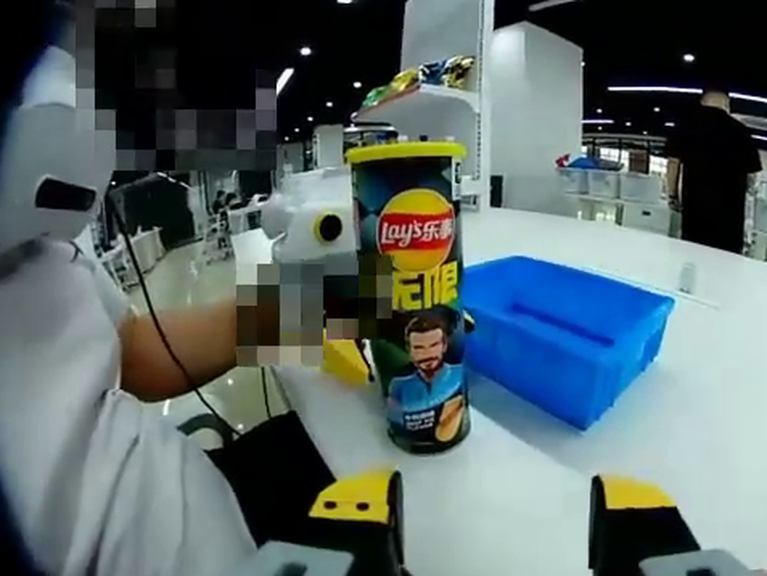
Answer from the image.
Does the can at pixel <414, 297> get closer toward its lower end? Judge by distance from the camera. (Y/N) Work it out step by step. Ends: lower <436, 452>; upper <405, 142>
Axis, upper to lower (right, down, forward): (0.13, 0.93, 0.33)
Result: N
